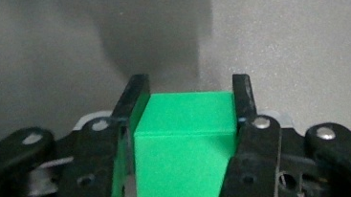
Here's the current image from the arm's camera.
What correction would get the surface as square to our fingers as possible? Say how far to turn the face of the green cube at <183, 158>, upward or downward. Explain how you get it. Normal (right, down, forward): x=-0.08, y=0.44, z=-0.89
Fingers: x=0.10, y=-0.40, z=0.91
Result: turn it upward by 2 degrees
